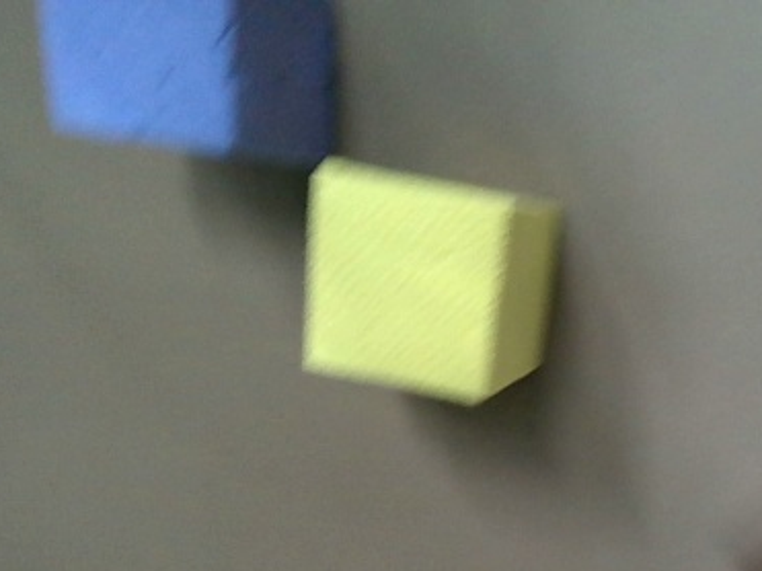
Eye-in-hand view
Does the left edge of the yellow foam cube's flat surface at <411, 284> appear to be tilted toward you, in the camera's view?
Nope.
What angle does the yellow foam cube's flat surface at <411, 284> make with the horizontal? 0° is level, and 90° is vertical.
1 degree.
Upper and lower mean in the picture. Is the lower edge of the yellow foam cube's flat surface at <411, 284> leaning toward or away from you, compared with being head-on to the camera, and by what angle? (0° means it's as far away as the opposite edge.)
4 degrees away from me.
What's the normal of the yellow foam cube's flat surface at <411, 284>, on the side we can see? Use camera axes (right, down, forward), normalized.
[-0.42, 0.07, -0.90]
